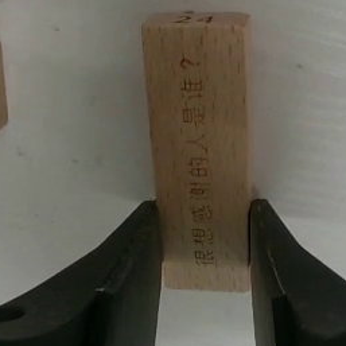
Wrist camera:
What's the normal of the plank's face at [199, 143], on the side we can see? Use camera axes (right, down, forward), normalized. [-0.15, 0.44, -0.89]
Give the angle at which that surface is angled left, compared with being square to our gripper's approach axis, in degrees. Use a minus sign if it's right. 4
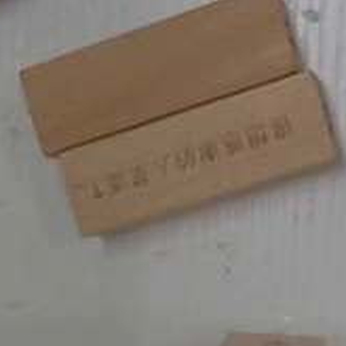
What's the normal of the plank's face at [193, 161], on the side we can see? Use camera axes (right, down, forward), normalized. [-0.29, -0.02, -0.96]
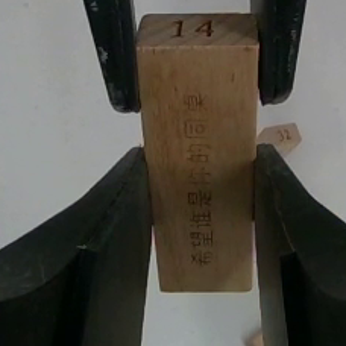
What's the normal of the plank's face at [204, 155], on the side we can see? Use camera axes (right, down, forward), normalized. [-0.06, 0.64, -0.77]
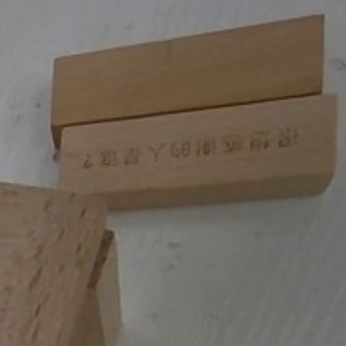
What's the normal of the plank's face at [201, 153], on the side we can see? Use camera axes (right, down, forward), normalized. [0.01, -0.43, -0.90]
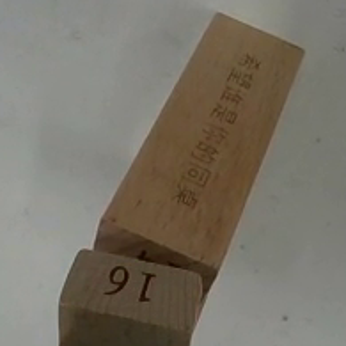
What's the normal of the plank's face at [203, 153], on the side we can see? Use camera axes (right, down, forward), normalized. [0.24, -0.65, -0.72]
